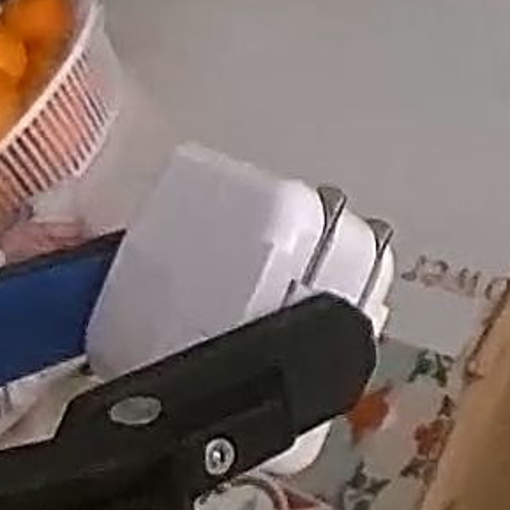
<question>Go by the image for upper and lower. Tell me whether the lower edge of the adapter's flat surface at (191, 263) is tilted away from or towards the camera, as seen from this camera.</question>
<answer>Towards</answer>
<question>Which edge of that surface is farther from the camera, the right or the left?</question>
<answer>The left edge</answer>
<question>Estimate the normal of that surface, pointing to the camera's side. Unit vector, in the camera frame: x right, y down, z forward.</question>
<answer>[-0.67, -0.35, -0.66]</answer>
